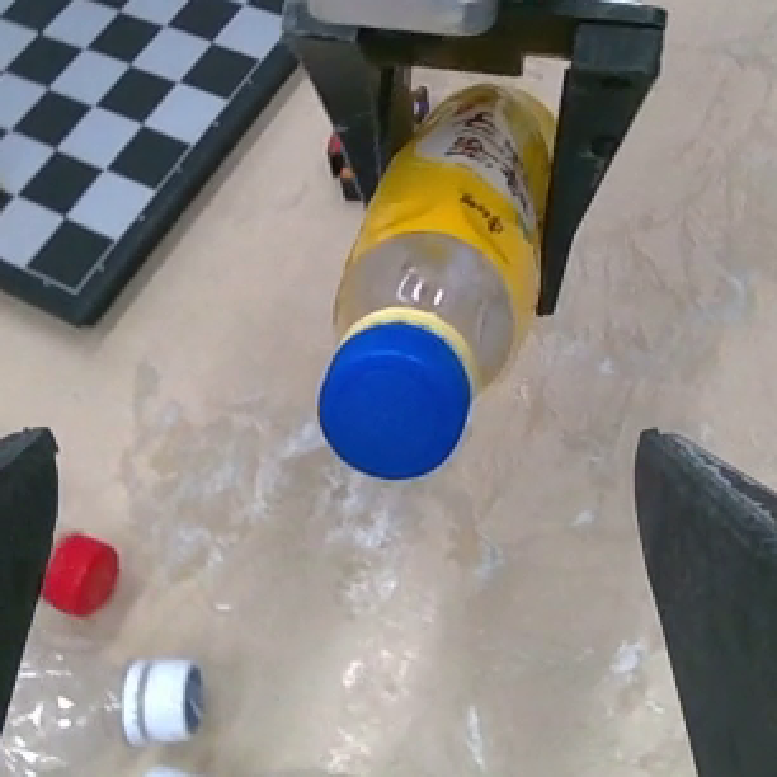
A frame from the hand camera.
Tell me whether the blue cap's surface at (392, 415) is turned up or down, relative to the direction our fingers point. up
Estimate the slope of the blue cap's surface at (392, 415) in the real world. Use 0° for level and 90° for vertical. 50°
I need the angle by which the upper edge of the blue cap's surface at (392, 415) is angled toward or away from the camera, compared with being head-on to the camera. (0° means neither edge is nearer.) toward by 25°
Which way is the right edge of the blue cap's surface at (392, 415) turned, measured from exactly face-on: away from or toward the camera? toward
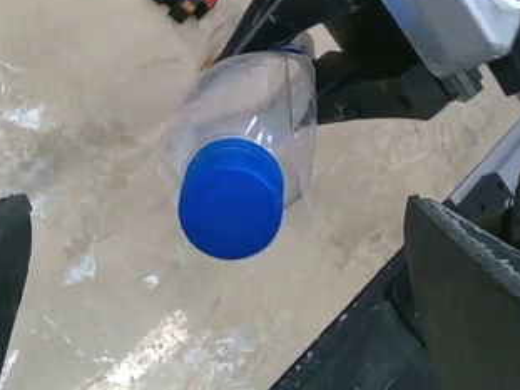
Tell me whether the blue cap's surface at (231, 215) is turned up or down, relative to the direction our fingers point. up
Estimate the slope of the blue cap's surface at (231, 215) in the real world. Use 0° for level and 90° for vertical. 45°
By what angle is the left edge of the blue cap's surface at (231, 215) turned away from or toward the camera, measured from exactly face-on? 0°
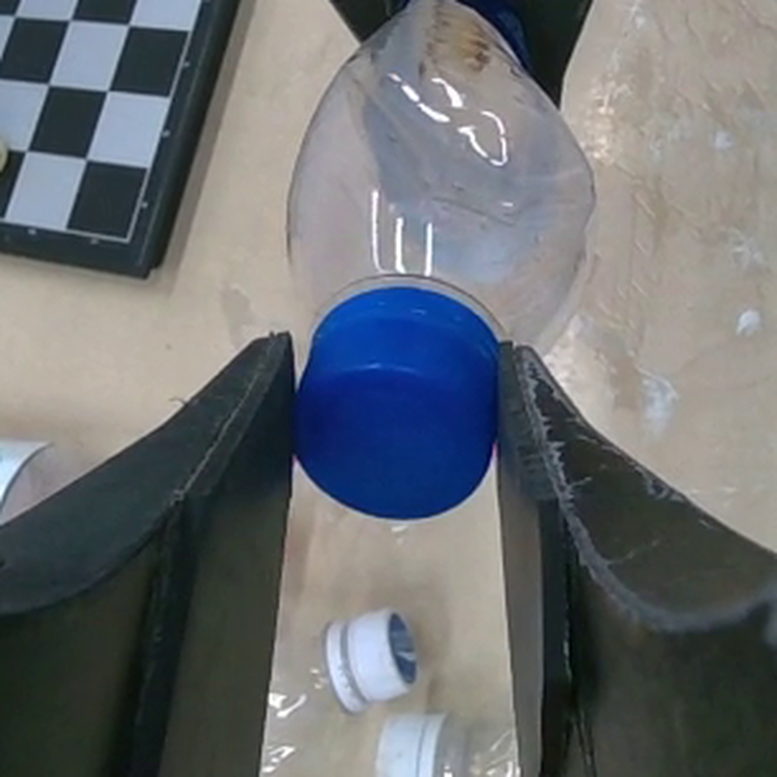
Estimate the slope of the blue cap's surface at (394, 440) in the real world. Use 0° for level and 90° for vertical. 43°
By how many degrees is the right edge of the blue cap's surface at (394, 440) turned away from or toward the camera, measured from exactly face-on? toward by 5°
